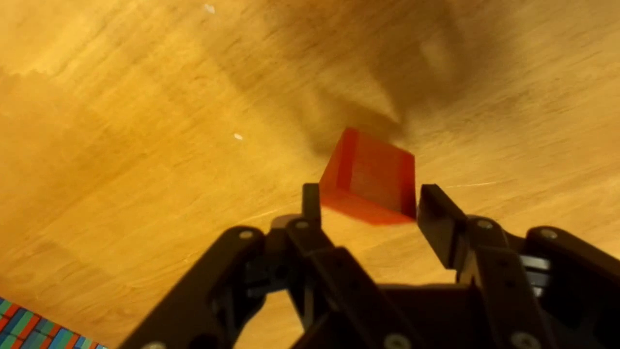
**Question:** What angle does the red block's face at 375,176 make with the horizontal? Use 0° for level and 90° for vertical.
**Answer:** 78°.

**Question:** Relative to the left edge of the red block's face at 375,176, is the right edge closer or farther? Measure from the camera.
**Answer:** Farther.

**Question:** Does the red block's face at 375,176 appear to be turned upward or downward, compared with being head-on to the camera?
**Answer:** Up.

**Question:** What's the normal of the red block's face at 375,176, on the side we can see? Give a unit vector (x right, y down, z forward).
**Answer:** (0.37, -0.53, -0.76)

